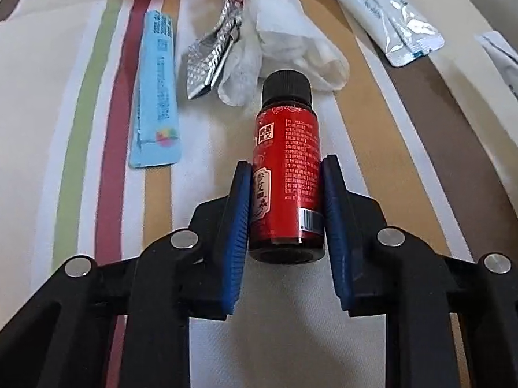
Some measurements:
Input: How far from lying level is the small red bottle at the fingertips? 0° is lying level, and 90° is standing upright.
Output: 2 degrees
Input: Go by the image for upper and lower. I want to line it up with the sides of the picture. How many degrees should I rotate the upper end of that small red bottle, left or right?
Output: turn it left by 2 degrees
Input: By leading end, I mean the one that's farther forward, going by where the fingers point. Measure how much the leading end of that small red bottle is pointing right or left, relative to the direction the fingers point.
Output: right by 2 degrees
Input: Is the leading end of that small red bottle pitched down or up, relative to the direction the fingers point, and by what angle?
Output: up by 33 degrees
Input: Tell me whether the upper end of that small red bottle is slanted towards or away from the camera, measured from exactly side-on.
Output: away
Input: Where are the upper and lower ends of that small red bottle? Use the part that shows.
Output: [290, 70] and [284, 263]
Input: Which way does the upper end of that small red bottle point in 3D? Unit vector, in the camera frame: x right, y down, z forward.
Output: [0.07, -0.91, 0.41]
